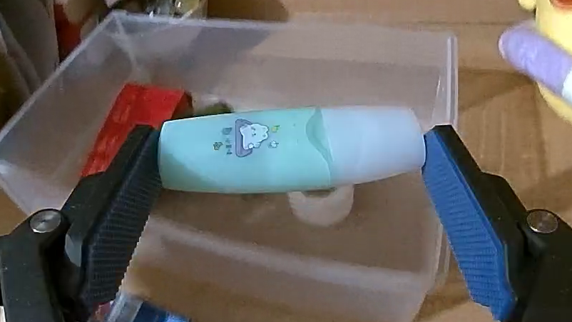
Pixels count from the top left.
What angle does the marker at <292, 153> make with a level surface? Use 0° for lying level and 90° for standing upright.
7 degrees
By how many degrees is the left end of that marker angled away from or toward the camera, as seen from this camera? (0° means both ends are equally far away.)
4 degrees toward
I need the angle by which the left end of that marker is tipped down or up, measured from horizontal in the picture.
6 degrees down
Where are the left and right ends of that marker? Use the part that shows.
<158, 162> and <424, 135>
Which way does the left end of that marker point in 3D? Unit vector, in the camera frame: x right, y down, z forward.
(-0.99, 0.10, -0.04)
